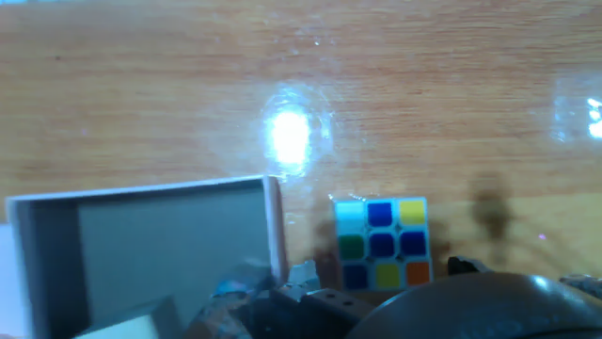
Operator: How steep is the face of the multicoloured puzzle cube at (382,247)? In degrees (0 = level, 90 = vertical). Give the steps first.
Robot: Normal (right, down, forward): (-0.01, -0.01, -1.00)
Up: (-0.01, -0.01, -1.00)
Result: 0 degrees
